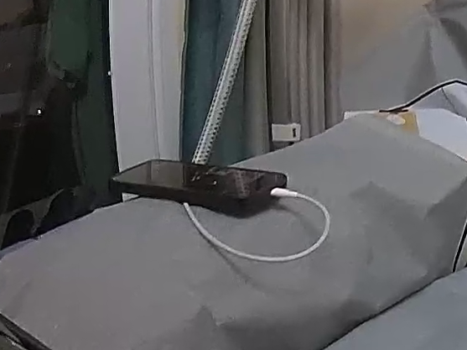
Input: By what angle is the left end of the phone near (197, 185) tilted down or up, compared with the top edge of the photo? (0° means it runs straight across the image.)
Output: 8 deg up
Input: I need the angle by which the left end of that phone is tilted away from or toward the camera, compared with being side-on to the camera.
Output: 33 deg away from the camera
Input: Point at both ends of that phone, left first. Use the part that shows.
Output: (112, 173) and (284, 198)
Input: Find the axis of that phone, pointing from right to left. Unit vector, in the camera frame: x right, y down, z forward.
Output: x=-0.86, y=-0.13, z=0.49
